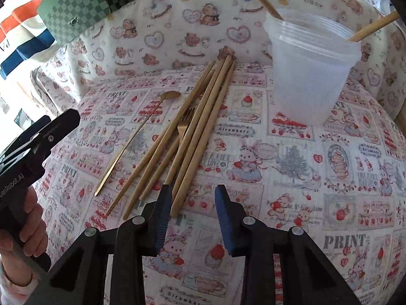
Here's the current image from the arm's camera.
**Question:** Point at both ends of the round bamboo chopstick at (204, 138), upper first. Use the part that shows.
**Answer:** (235, 60) and (172, 216)

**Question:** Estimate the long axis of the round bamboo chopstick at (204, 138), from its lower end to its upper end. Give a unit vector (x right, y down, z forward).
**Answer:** [0.33, -0.84, 0.42]

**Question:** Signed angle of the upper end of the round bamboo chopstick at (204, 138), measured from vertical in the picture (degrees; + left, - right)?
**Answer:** -22

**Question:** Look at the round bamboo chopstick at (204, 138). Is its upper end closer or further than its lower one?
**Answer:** Further

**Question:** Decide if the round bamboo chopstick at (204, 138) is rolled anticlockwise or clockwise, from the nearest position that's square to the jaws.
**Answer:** Clockwise

